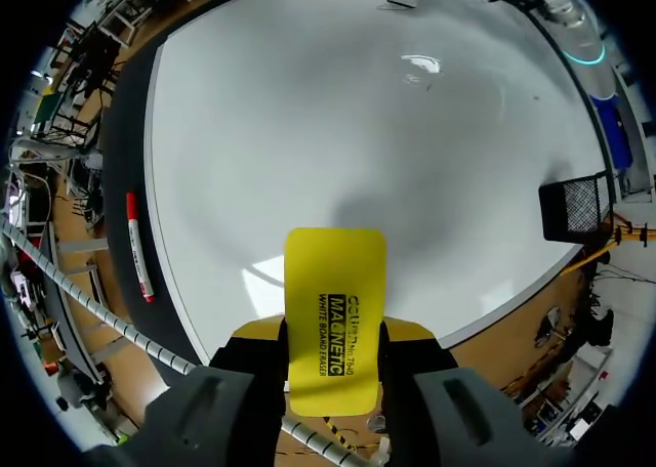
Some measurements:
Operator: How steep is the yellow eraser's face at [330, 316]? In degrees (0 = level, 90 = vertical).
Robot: 11 degrees
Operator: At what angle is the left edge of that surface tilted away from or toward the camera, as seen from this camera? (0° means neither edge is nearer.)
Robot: toward by 2 degrees
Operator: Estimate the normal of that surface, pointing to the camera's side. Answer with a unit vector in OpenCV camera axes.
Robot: (0.03, -0.13, -0.99)
